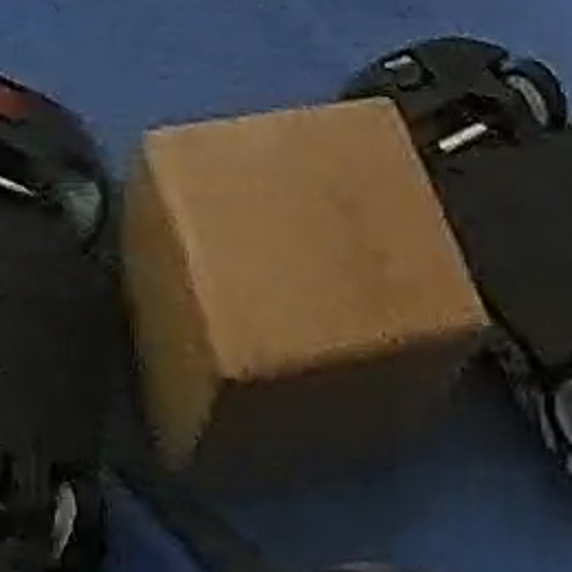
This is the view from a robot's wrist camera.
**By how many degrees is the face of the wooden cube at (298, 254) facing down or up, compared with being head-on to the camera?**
Up by 34°

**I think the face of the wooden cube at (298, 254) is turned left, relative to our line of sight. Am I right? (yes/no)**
No

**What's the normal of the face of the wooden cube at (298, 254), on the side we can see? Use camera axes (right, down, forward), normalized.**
(0.26, -0.52, -0.81)

